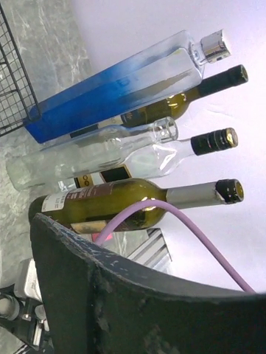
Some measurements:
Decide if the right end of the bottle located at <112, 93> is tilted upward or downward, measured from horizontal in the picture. Upward
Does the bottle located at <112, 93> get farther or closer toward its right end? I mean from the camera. Closer
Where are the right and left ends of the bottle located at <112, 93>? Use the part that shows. <227, 43> and <27, 130>
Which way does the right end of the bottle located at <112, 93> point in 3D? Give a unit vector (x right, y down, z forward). (0.88, -0.20, -0.42)
